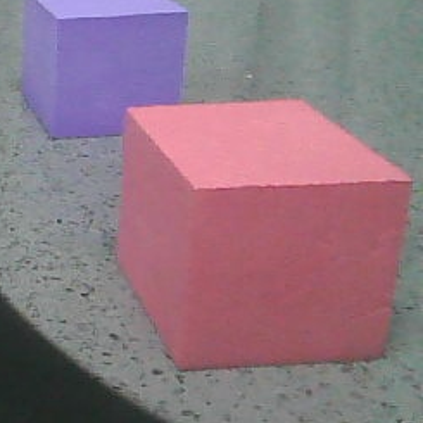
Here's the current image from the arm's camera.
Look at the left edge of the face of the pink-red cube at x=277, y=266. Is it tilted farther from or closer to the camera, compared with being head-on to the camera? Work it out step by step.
Normal (right, down, forward): (0.36, 0.44, -0.82)
Result: Closer.
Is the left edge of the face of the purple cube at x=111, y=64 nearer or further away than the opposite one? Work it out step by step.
Normal (right, down, forward): (0.41, 0.45, -0.79)
Result: Nearer.
